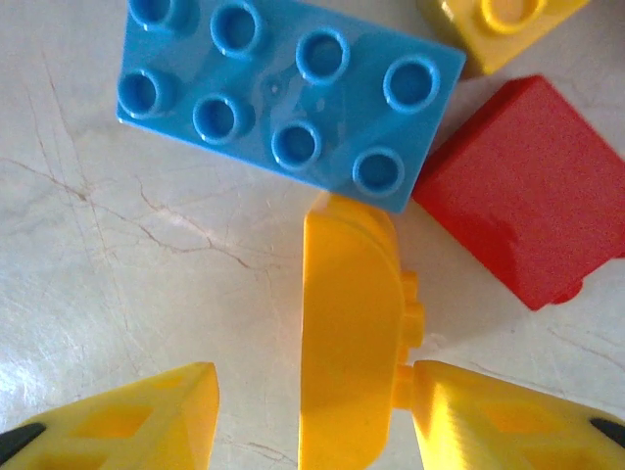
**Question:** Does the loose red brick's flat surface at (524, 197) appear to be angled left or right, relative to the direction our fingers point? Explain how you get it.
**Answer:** Normal (right, down, forward): [-0.14, 0.31, -0.94]
Fingers: [-0.01, -0.44, 0.90]
Result: Left.

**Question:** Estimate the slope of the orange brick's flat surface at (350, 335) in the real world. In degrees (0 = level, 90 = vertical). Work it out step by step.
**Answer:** Normal (right, down, forward): [-0.11, 0.32, -0.94]
Up: [-0.15, 0.32, -0.94]
Result: 3°.

